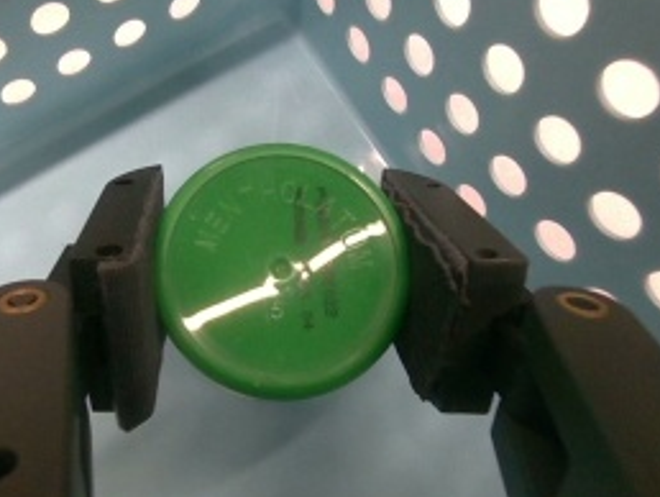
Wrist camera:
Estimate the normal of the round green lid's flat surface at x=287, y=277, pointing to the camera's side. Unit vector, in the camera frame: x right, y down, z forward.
(0.23, -0.33, -0.92)
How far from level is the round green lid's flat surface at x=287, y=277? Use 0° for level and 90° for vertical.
9 deg.
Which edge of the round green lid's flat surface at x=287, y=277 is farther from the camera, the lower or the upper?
Upper.
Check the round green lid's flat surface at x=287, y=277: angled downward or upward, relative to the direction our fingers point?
Up.
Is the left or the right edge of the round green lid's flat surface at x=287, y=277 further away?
Right.
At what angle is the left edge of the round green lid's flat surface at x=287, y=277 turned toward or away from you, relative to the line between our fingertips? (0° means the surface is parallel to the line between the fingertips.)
Toward by 4 deg.
